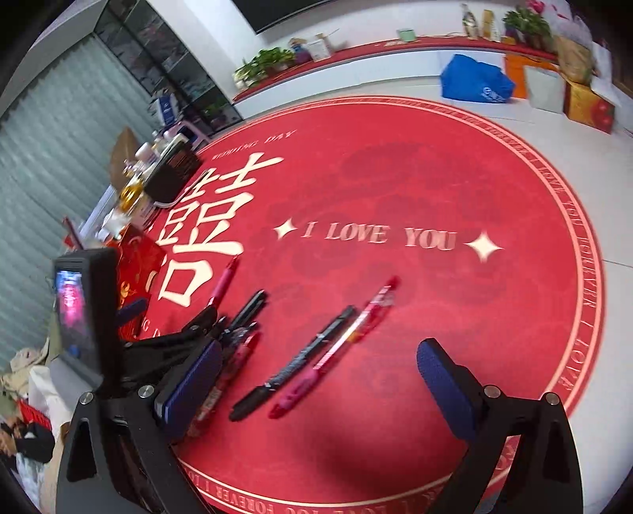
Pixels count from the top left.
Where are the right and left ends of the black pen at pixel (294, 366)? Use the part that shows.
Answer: (354, 308) and (230, 420)
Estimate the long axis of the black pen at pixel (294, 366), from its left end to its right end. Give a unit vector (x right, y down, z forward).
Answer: (0.72, -0.69, 0.10)
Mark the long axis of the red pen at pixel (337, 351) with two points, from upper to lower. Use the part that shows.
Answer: (400, 279) and (269, 418)
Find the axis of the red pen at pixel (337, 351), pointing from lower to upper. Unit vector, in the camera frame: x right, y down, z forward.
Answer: (0.68, -0.72, 0.16)
